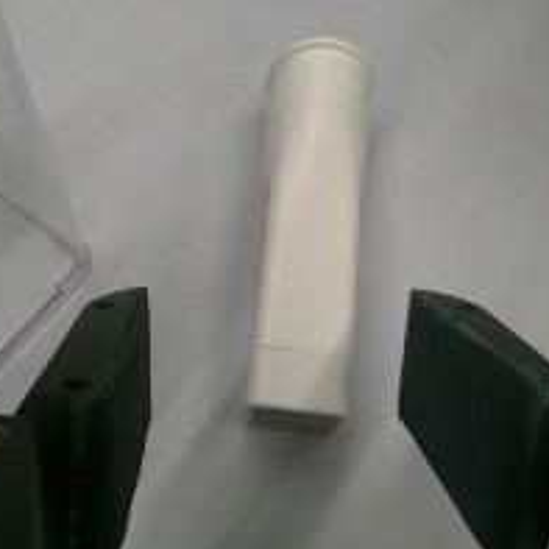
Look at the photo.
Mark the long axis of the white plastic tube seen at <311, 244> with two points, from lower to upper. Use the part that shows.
<298, 430> and <326, 40>
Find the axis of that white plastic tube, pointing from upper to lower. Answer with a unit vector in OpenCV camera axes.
[-0.08, 0.88, -0.47]
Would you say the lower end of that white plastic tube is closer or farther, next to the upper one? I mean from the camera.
closer
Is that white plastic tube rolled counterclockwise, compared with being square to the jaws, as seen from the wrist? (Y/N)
N
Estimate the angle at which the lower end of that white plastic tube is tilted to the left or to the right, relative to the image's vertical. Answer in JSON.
{"direction": "left", "degrees": 4}
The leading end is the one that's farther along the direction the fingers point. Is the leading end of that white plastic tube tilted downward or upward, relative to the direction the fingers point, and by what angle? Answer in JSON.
{"direction": "up", "degrees": 50}
